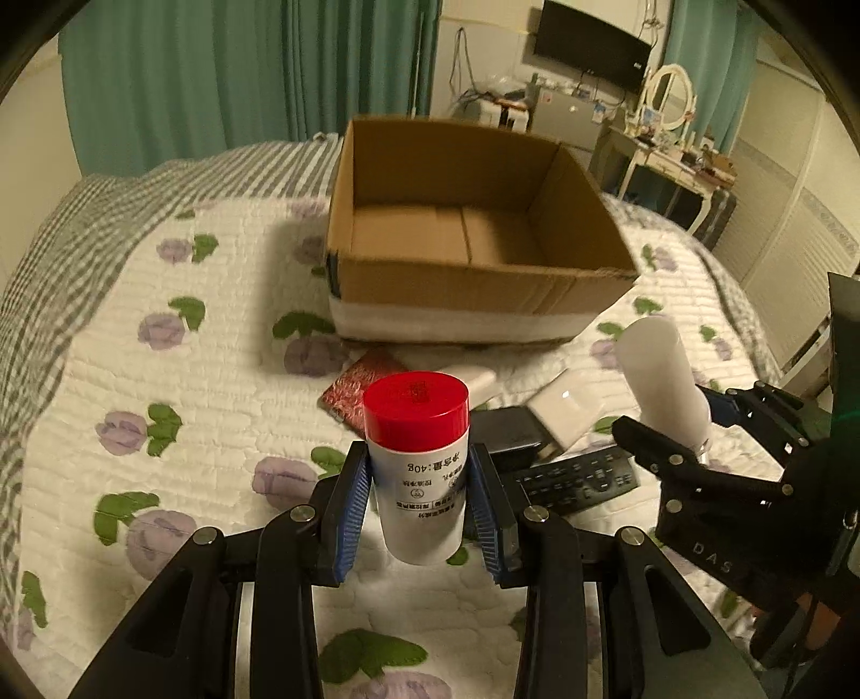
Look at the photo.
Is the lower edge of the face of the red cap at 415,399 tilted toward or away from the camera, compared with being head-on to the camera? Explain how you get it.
Normal (right, down, forward): x=-0.04, y=-0.91, z=-0.42
Result: toward
